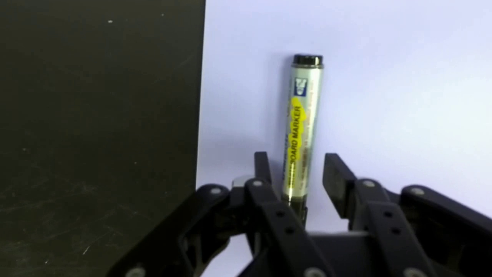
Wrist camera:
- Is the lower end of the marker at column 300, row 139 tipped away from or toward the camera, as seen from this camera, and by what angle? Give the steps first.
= Ends: lower column 292, row 222; upper column 308, row 54
Axis, upper to lower (right, down, forward): (-0.03, 0.95, 0.30)
Result: 18° away
